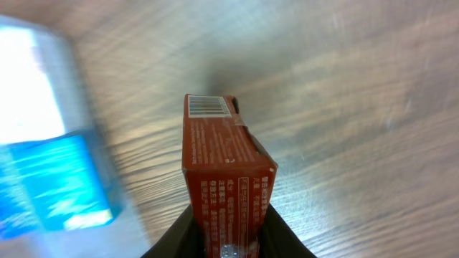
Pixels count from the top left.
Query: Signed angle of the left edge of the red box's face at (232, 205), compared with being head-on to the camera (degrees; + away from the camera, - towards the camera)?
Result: -5
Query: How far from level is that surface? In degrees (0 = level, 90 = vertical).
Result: 9°
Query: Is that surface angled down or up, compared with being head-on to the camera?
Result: down
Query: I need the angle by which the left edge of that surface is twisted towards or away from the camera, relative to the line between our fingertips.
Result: towards by 3°
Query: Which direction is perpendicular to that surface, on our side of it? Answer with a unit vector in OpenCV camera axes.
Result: [0.06, 0.39, -0.92]
